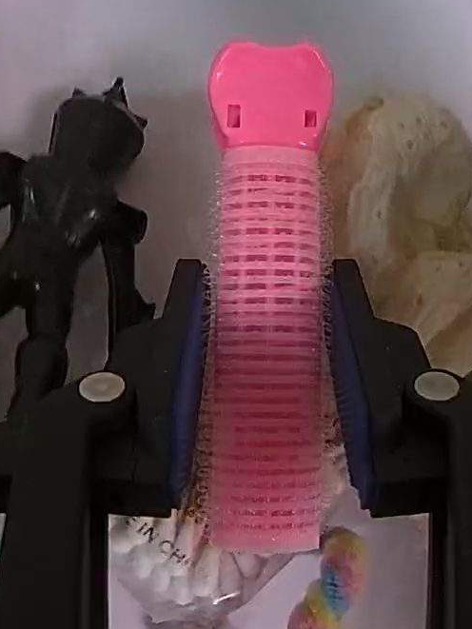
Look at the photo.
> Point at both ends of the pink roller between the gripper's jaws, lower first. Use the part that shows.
(265, 553) and (271, 41)
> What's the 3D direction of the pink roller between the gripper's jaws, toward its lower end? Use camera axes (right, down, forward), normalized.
(-0.02, 1.00, -0.08)
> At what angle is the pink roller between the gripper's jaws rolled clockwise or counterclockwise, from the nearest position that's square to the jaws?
1 degree CW
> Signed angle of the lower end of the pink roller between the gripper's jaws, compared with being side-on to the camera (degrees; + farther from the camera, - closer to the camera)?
-7
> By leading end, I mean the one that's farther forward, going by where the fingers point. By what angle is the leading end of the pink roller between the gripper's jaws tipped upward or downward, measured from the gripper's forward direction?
52 degrees up
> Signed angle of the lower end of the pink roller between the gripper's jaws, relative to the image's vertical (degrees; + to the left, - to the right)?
1
